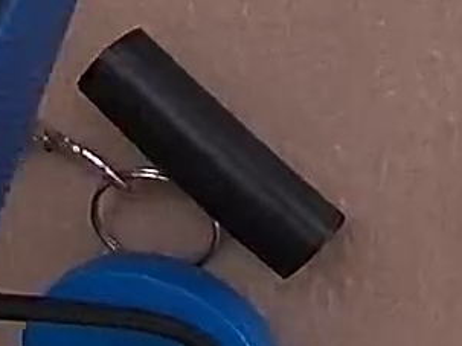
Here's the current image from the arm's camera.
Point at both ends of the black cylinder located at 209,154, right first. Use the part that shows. 319,254 and 103,49
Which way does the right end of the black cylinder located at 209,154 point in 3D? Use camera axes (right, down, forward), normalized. (0.71, 0.70, 0.01)
